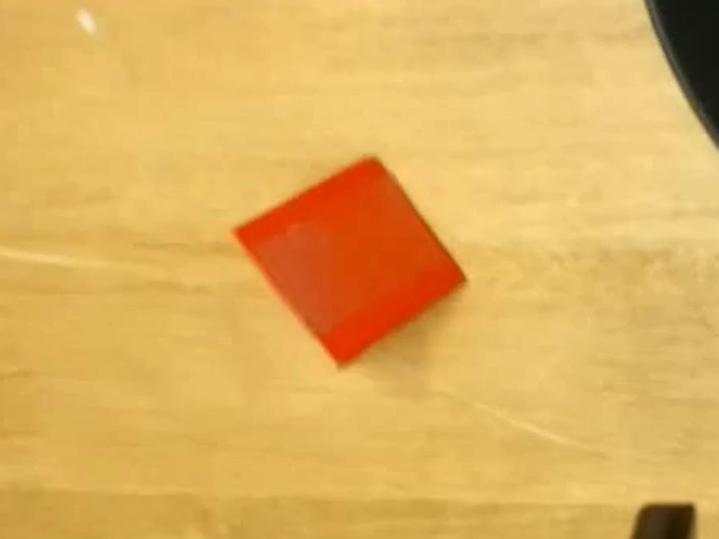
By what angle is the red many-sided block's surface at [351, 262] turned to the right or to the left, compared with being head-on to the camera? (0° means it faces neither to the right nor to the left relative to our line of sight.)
25° to the right
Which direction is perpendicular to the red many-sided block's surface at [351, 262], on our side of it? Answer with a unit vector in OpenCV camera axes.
(0.41, -0.33, -0.85)
